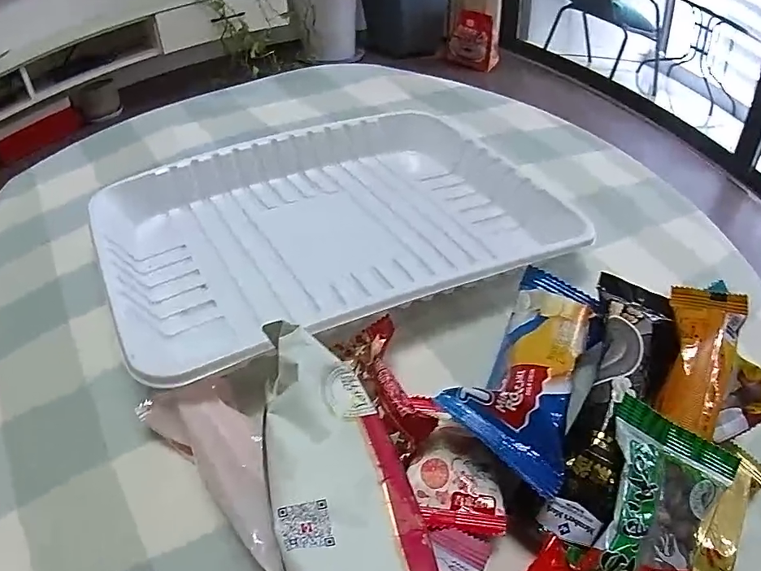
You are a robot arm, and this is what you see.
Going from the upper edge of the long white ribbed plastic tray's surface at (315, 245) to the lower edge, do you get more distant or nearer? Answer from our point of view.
Nearer.
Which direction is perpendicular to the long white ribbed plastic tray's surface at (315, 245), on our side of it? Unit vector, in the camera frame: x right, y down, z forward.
(0.05, -0.75, -0.65)
